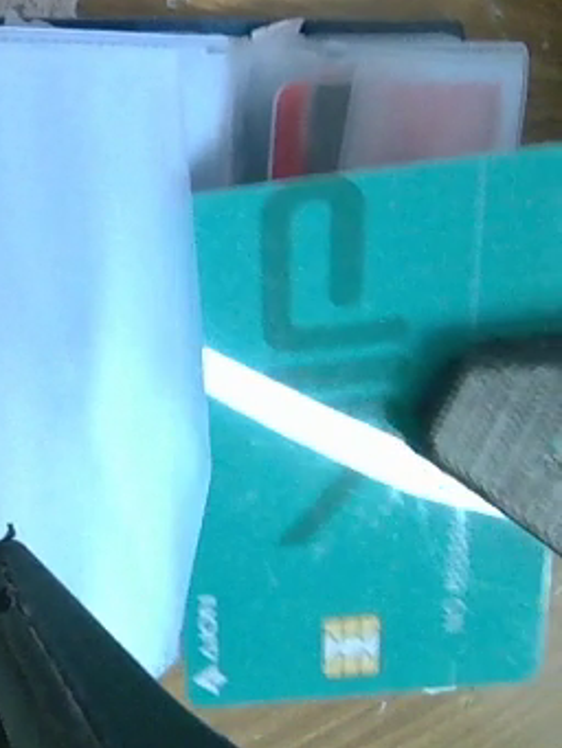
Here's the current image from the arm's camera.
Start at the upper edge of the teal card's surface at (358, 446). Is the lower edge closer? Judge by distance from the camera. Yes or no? no
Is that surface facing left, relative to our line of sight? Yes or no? no
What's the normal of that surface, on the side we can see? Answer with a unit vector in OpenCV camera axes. x=0.38, y=0.37, z=-0.85
